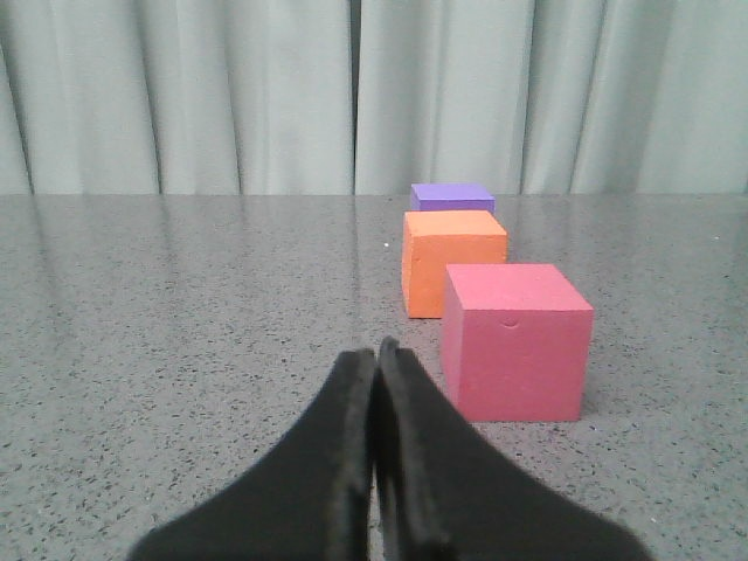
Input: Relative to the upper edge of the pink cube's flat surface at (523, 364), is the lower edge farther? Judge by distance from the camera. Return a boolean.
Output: true
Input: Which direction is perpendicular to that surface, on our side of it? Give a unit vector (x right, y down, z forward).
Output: [-0.02, 0.38, -0.93]
